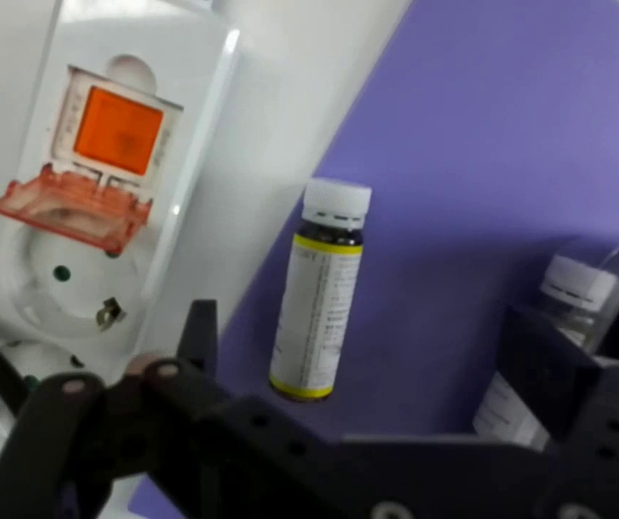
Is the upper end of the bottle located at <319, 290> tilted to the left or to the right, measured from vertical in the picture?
right
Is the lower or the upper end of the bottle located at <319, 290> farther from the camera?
lower
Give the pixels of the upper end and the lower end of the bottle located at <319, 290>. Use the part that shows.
<341, 181> and <296, 400>
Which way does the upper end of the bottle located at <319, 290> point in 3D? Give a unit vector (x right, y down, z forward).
x=0.19, y=-0.96, z=-0.23
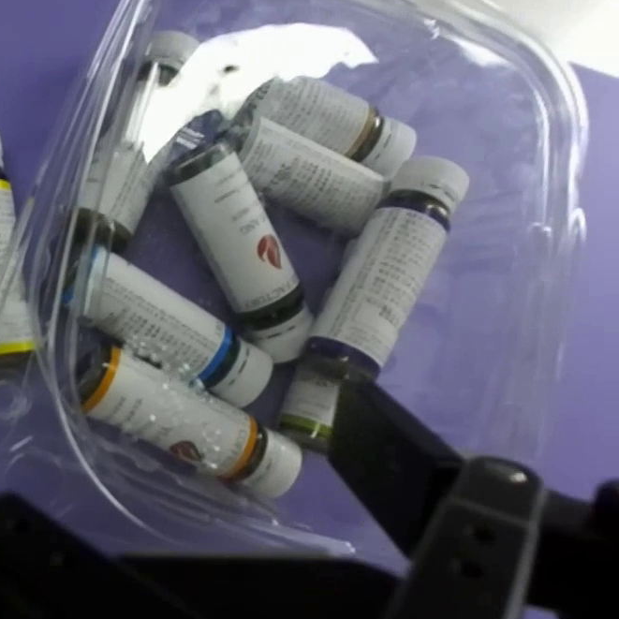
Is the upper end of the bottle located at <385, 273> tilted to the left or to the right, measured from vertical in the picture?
right
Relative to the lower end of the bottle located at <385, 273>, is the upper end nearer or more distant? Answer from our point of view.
more distant
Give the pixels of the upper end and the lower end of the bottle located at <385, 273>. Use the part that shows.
<444, 159> and <331, 377>
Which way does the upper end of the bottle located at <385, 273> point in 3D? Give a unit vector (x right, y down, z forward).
x=0.41, y=-0.84, z=0.36
